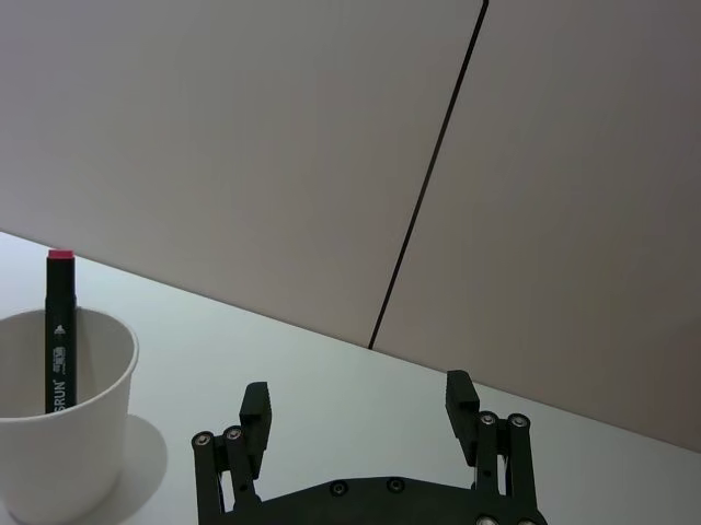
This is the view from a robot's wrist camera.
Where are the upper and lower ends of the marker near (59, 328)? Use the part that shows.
(60, 250) and (59, 410)
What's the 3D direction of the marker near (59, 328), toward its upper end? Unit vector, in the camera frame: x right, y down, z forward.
[0.03, -1.00, -0.02]
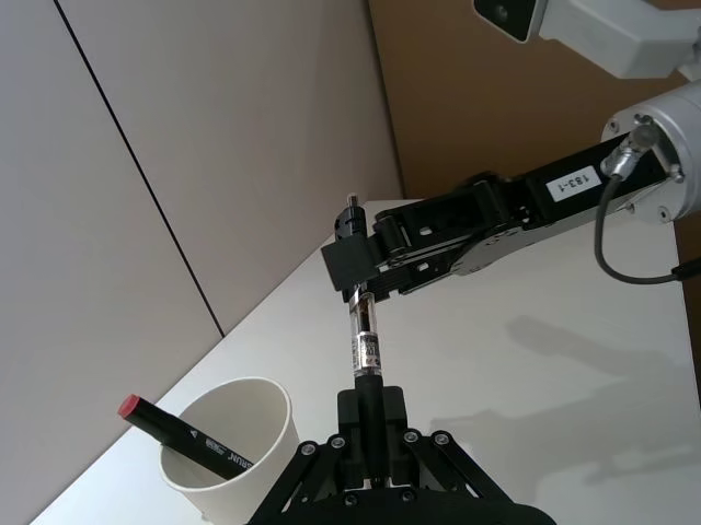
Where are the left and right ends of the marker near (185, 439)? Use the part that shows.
(123, 401) and (246, 476)
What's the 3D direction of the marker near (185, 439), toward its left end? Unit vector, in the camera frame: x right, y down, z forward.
[-0.69, -0.64, -0.34]
